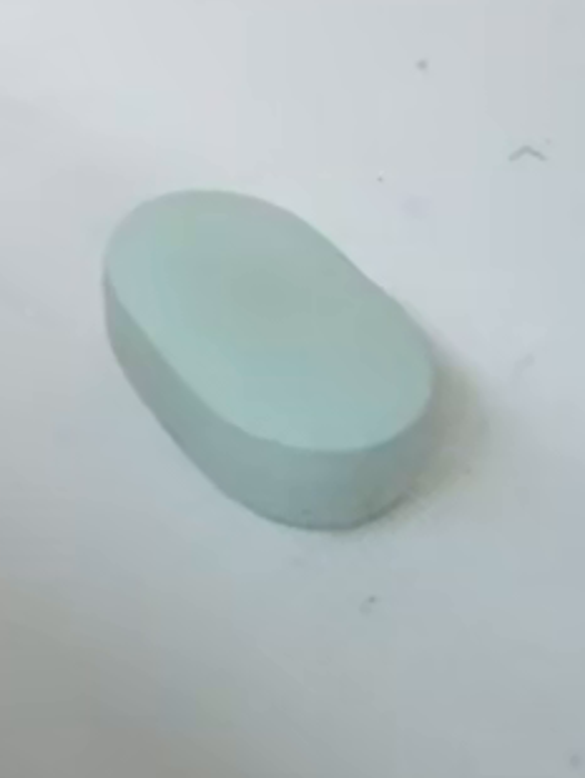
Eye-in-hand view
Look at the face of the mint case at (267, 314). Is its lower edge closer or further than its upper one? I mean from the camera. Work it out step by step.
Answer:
Normal (right, down, forward): (0.08, -0.63, -0.77)
Result: Closer
